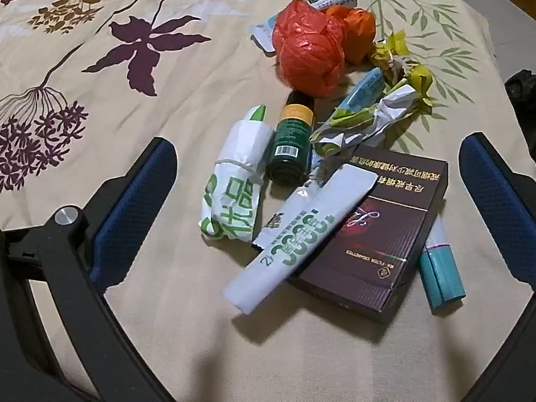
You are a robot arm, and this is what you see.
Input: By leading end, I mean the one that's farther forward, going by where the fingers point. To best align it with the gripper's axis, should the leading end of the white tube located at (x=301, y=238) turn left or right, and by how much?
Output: Turn it left by 39°.
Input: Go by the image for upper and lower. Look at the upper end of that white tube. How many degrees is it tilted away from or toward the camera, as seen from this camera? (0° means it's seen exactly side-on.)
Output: Away from the camera by 20°.
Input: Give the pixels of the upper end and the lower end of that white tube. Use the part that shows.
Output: (x=365, y=165) and (x=232, y=306)
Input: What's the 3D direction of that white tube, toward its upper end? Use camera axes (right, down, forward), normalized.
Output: (0.68, -0.66, 0.32)
